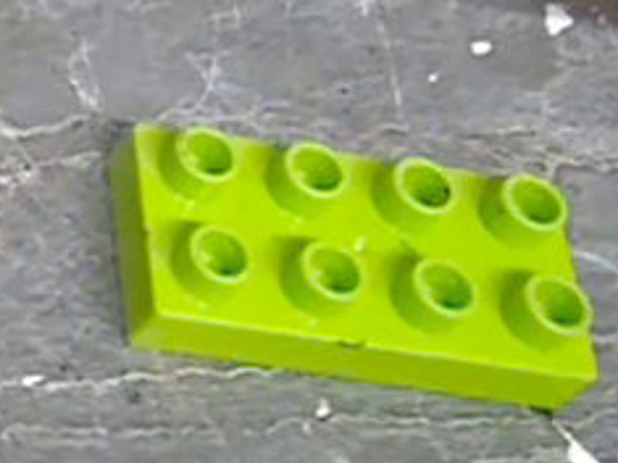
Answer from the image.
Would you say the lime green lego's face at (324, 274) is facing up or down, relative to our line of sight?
up
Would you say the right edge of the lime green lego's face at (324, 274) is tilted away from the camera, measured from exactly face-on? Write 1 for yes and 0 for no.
1
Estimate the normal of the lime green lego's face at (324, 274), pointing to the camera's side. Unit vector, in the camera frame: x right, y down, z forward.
x=0.47, y=-0.50, z=-0.73
